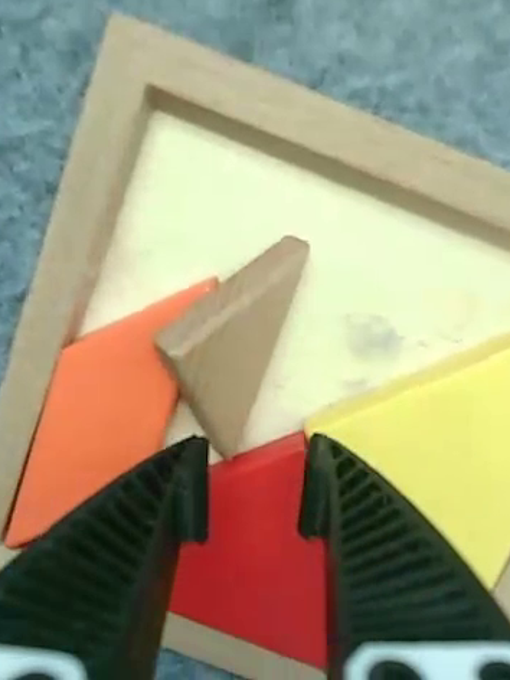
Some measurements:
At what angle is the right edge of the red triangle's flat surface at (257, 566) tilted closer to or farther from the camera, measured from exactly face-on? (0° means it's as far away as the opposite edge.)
7° closer
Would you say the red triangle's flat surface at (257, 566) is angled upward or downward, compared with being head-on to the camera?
down
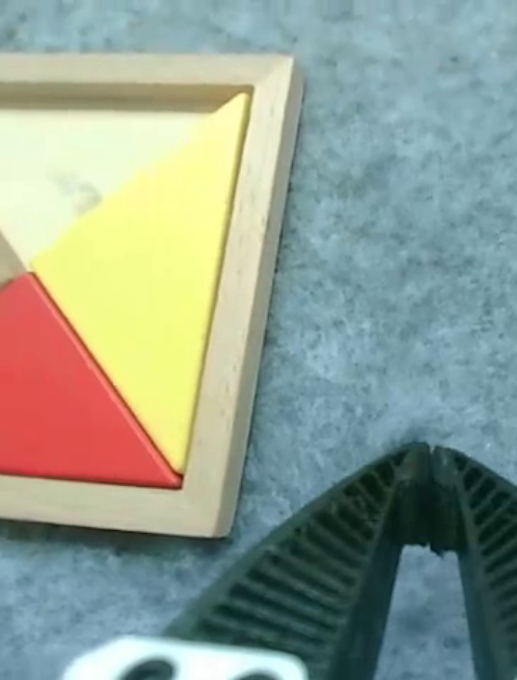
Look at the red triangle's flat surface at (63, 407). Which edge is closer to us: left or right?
right
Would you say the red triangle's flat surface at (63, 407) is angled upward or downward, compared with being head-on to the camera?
up
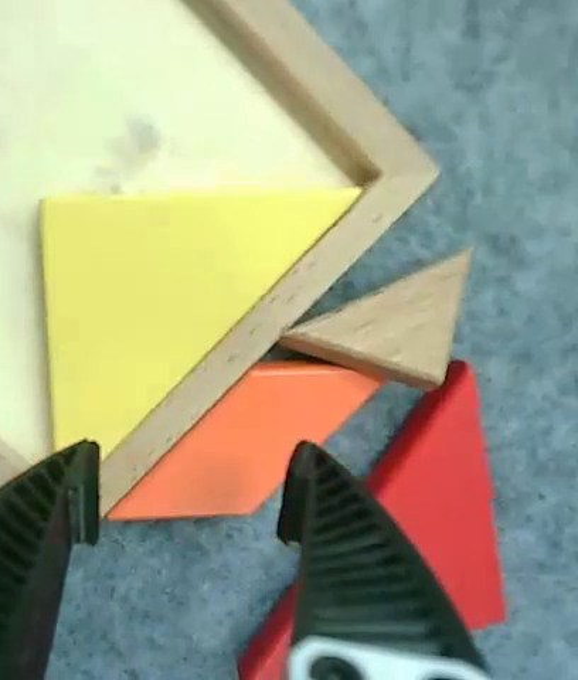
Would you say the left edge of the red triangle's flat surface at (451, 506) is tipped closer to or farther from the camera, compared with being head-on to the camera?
closer
